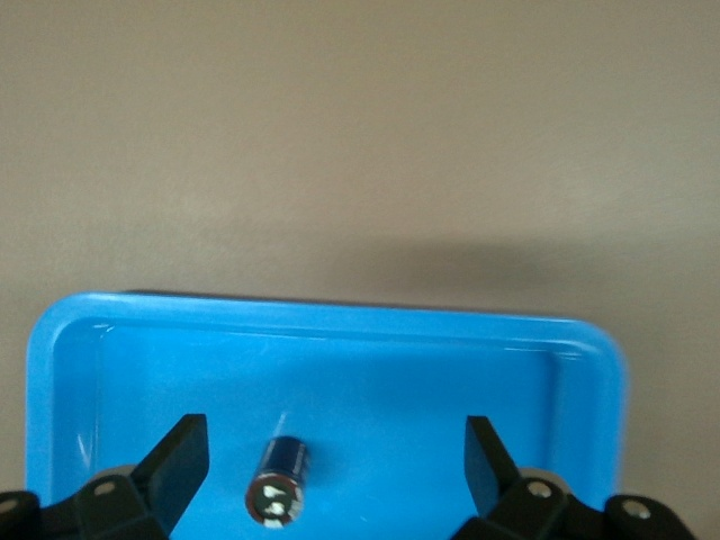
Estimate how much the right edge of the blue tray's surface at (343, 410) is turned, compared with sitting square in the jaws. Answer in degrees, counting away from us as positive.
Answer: 2
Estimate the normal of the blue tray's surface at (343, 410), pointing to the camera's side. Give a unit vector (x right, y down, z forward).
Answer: x=0.02, y=0.06, z=-1.00
